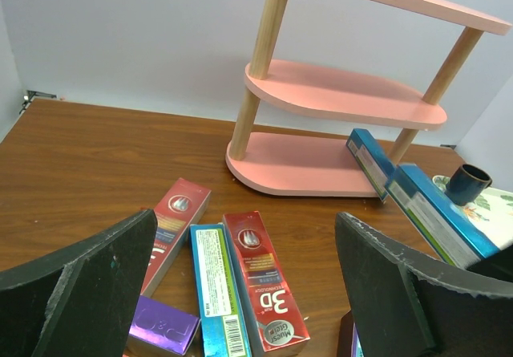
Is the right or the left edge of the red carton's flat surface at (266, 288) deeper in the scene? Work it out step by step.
Normal (right, down, forward): [0.23, -0.73, -0.64]
Result: Right
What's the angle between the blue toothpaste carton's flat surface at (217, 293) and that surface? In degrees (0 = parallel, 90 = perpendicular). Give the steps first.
Normal (right, down, forward): [0.23, -0.73, -0.64]
Other normal: [0.23, -0.73, -0.64]
Result: 0°
